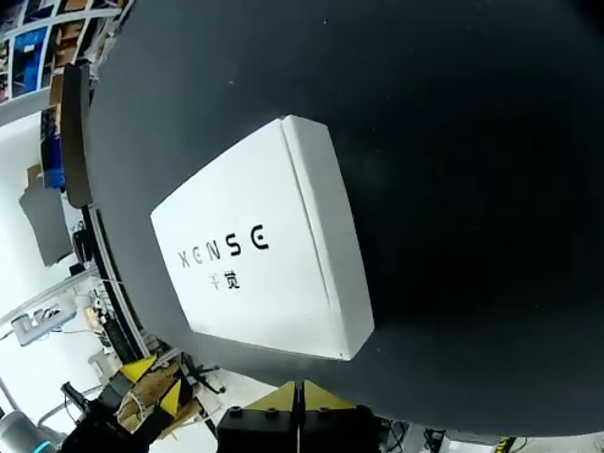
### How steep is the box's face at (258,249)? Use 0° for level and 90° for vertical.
1°.

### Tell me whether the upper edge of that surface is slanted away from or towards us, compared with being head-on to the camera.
Towards.

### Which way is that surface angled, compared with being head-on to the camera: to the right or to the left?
Left.

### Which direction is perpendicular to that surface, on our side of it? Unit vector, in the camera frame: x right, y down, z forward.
x=-0.57, y=0.22, z=-0.79

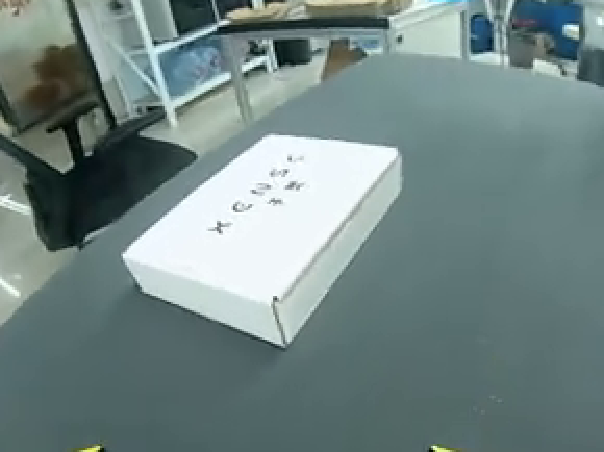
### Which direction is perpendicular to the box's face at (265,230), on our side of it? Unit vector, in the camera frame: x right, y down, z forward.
x=-0.15, y=-0.81, z=-0.56

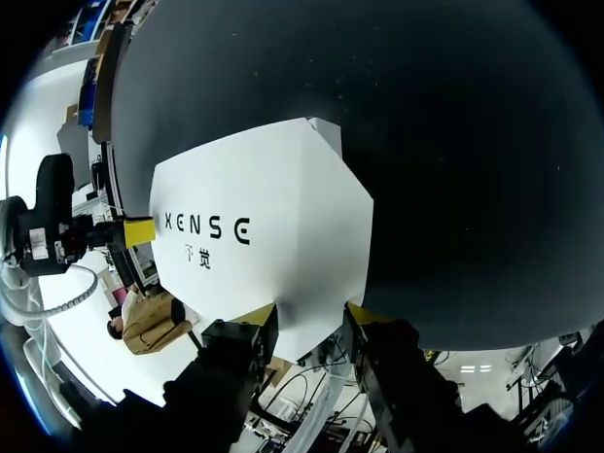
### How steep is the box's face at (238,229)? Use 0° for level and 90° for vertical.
14°.

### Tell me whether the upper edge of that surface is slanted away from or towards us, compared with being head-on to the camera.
Towards.

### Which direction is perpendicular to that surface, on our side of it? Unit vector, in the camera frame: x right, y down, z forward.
x=-0.49, y=0.10, z=-0.87

